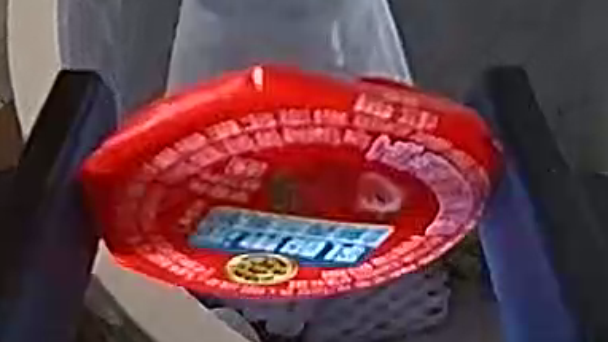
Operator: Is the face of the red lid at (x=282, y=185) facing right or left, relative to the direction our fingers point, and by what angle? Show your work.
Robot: Normal (right, down, forward): x=0.03, y=0.76, z=-0.65
Fingers: x=-0.03, y=-0.57, z=0.82
Result: 1 deg right
